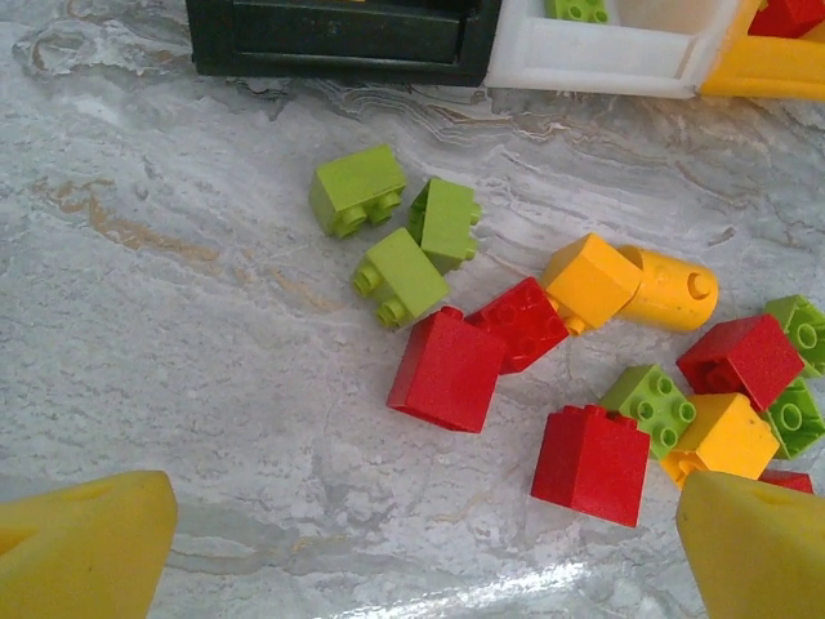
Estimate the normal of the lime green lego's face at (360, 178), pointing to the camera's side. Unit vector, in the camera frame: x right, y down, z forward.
[0.27, -0.16, -0.95]
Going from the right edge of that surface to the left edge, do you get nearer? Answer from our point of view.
Yes.
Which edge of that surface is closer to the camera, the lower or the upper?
The lower edge.
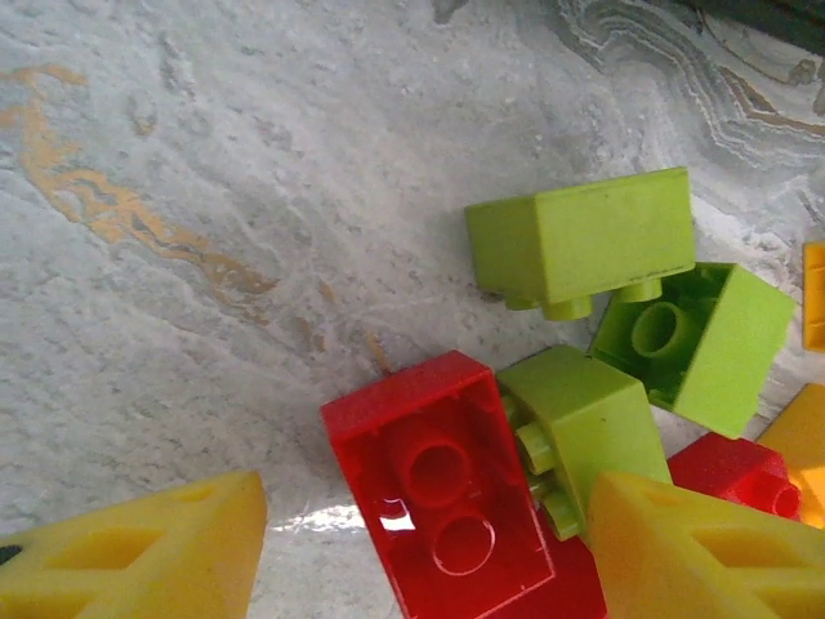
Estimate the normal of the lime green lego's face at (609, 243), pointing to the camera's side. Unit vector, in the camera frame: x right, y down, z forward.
[0.26, 0.13, -0.96]
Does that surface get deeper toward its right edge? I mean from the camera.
Yes.
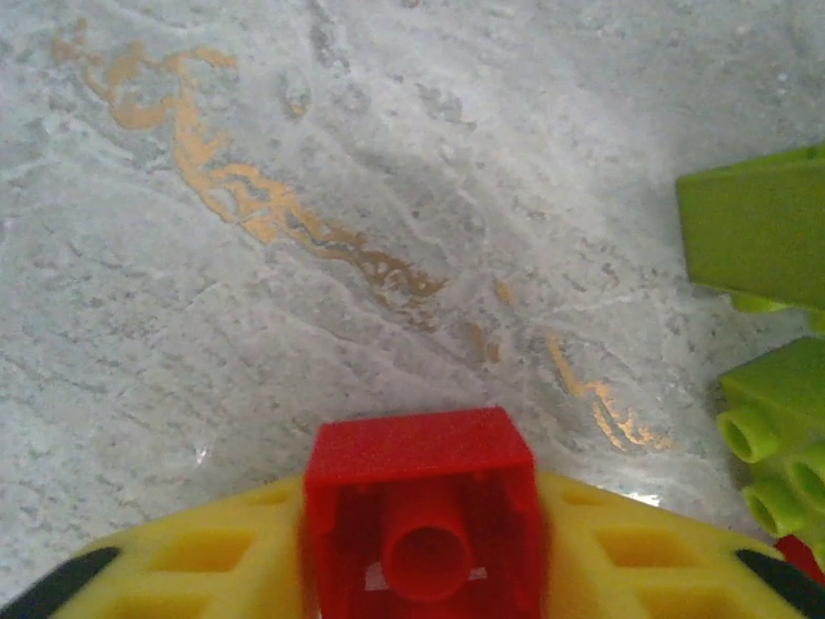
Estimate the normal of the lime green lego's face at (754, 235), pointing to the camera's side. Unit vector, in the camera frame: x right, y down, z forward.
[-0.97, 0.25, -0.01]
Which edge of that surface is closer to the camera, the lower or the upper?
The upper edge.
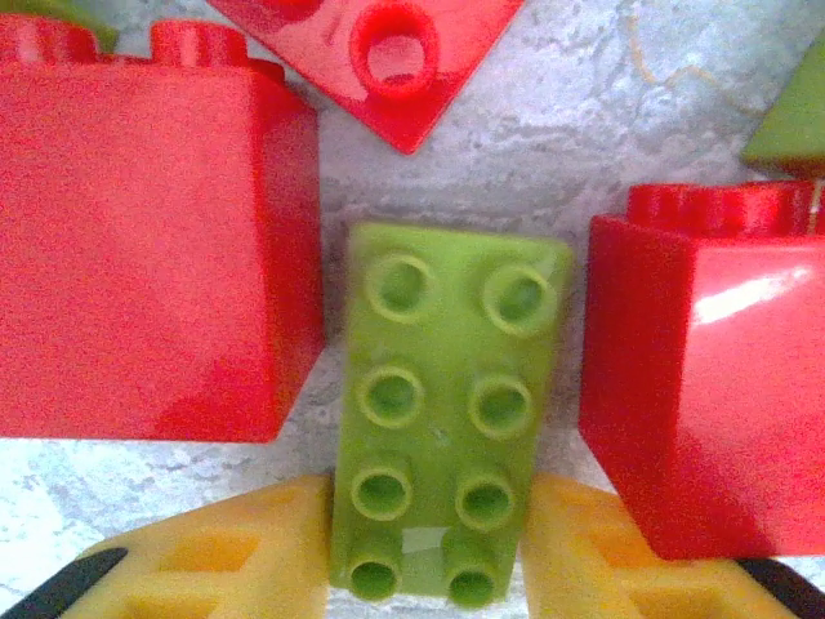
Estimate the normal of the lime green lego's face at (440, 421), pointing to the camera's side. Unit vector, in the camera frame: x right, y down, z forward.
[-0.03, 0.29, -0.96]
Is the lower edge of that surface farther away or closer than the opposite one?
Farther away.
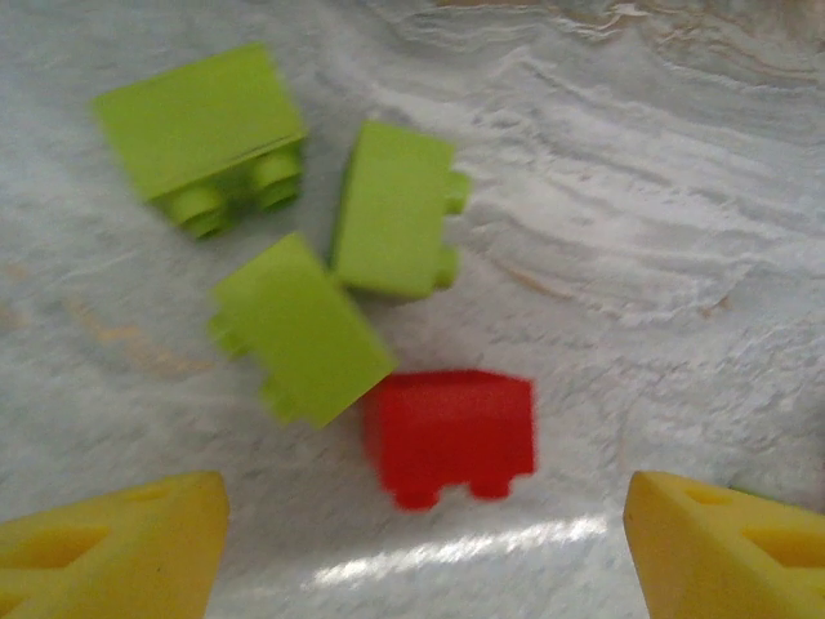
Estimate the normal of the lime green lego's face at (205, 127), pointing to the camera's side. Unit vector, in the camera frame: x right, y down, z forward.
[0.22, -0.02, -0.97]
